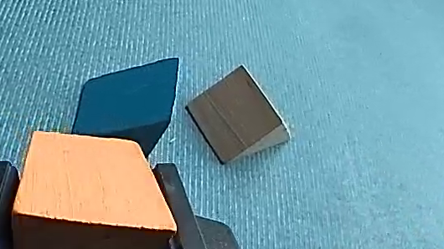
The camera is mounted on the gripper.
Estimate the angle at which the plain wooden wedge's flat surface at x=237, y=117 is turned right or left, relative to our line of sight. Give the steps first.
Normal (right, down, forward): (-0.23, -0.18, -0.96)
Result: left by 12 deg

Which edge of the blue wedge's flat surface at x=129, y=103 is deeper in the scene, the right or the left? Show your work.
Normal (right, down, forward): (-0.35, -0.60, -0.72)
Result: left

